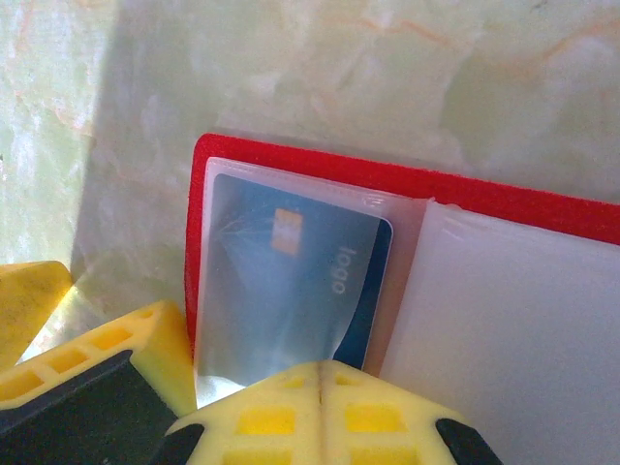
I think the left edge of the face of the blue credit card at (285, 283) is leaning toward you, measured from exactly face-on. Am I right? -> No
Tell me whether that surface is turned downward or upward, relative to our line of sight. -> Downward
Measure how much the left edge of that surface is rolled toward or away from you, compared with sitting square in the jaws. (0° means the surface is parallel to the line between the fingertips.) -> Away from me by 33°
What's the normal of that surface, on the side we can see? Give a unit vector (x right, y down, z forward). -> (-0.56, 0.12, -0.82)
